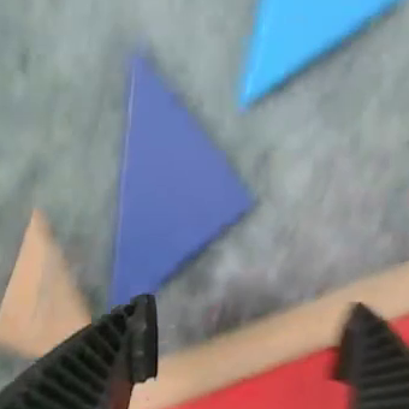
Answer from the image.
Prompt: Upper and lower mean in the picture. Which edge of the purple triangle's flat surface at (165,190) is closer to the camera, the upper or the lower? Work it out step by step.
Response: Normal (right, down, forward): x=0.04, y=0.17, z=-0.98
Result: upper

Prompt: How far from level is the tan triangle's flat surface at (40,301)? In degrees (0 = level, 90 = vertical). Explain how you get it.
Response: Normal (right, down, forward): x=0.09, y=0.18, z=-0.98
Up: x=0.08, y=0.19, z=-0.98
Result: 1°

